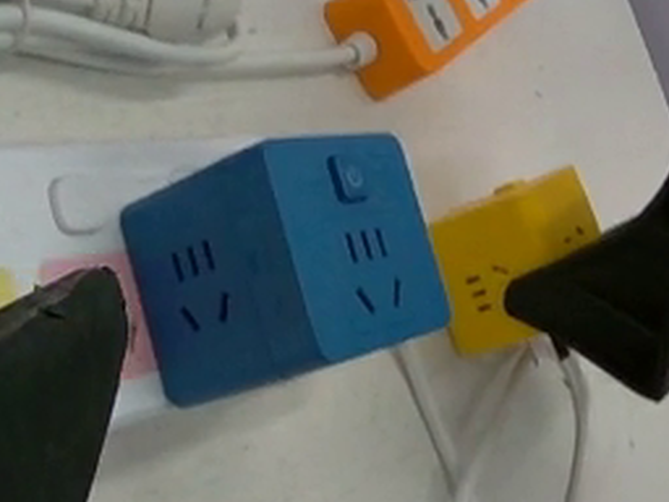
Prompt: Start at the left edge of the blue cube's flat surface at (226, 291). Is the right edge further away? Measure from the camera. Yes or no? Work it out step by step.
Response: Normal (right, down, forward): (-0.63, 0.12, -0.77)
Result: no

